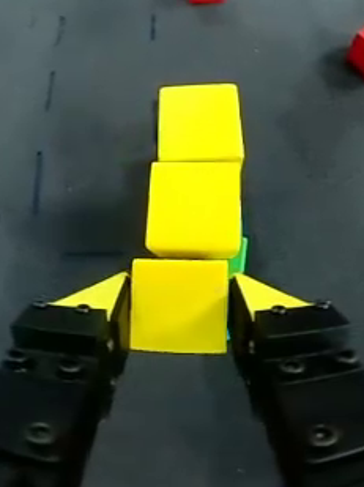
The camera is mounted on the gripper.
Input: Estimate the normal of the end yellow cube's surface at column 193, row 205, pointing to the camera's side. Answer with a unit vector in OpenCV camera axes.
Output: [-0.14, -0.28, -0.95]
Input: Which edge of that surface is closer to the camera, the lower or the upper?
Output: The lower edge.
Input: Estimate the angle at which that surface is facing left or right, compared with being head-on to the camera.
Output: 7° left.
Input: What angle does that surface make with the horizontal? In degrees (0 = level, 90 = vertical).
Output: 9°.
